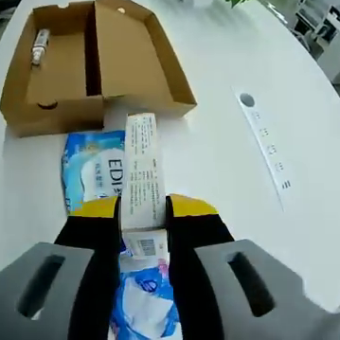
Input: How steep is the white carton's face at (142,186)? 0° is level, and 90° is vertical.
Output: 24 degrees
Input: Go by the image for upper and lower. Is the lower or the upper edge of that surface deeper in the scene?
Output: the upper edge
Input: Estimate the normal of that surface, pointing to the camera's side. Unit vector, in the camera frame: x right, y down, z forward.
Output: (0.06, -0.63, -0.77)
